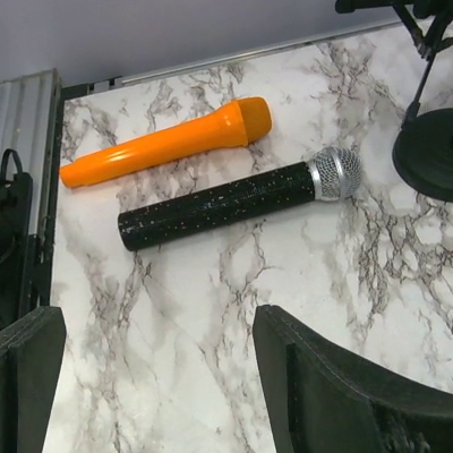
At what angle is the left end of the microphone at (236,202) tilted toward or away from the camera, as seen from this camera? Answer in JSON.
{"direction": "toward", "degrees": 2}
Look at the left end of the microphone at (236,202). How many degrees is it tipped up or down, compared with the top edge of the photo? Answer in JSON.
{"direction": "down", "degrees": 16}
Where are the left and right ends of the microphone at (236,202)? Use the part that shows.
(120,235) and (361,166)
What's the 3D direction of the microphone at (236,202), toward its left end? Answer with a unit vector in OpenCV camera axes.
(-0.96, 0.27, 0.01)
